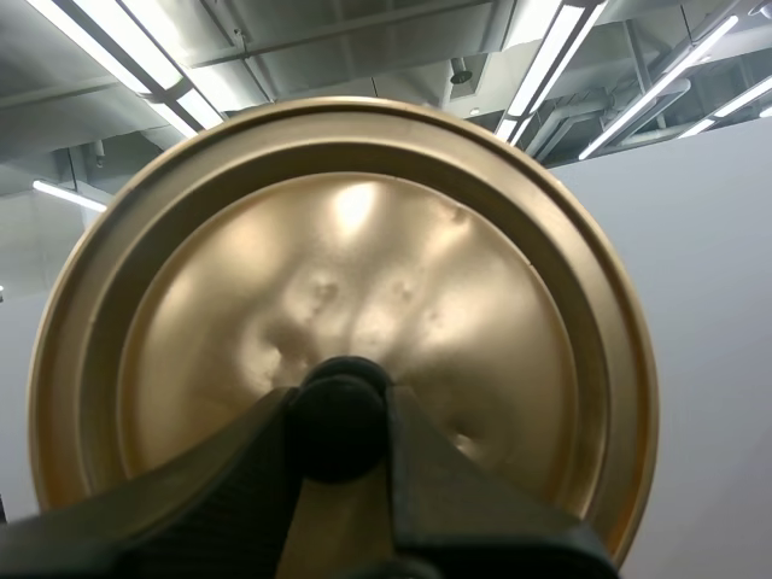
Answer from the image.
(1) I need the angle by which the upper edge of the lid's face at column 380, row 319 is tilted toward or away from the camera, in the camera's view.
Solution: 3 degrees away from the camera.
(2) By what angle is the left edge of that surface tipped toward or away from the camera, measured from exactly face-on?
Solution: 2 degrees away from the camera.
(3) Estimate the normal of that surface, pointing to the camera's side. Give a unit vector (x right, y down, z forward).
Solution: [-0.02, -0.11, -0.99]
